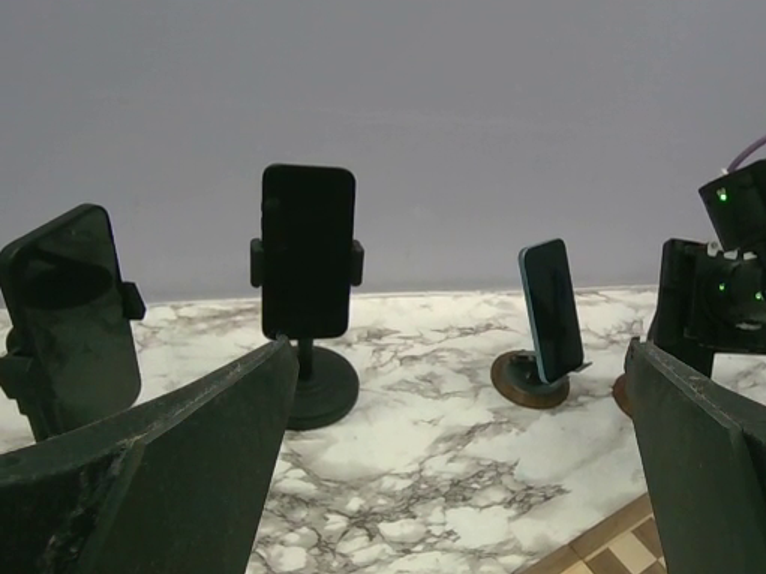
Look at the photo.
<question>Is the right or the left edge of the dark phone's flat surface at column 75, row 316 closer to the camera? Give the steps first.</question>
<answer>Normal (right, down, forward): [0.96, 0.18, -0.22]
Result: The left edge</answer>
